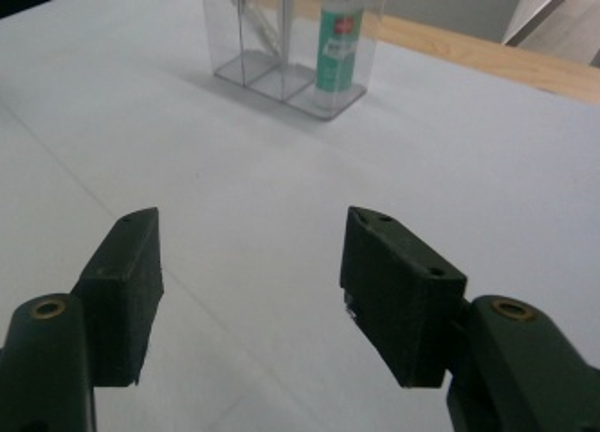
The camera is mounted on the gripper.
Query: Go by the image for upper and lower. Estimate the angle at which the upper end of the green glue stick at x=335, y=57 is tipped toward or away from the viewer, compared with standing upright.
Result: 1° away
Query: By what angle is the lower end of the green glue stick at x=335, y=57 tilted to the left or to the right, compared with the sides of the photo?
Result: 7° left
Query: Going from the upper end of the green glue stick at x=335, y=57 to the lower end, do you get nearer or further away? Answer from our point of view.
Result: further away
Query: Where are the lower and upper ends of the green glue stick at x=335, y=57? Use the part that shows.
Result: x=328, y=109 and x=342, y=0
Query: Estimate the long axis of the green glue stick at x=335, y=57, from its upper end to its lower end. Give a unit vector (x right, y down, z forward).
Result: (-0.06, 0.68, 0.73)
